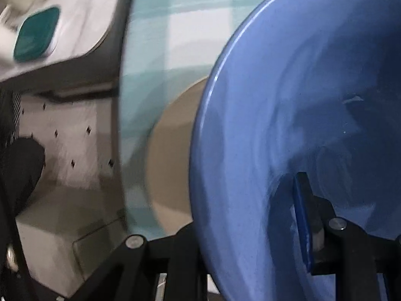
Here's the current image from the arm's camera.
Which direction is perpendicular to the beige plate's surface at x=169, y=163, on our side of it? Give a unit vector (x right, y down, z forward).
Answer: x=-0.16, y=0.07, z=-0.98
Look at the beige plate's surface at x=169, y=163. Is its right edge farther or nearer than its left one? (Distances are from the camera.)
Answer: Nearer
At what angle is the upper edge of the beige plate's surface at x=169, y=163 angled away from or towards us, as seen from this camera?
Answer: 8 deg towards us
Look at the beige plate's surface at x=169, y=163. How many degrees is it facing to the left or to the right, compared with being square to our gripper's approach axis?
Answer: 8 deg to the right
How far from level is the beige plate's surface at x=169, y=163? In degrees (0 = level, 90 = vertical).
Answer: 4 deg
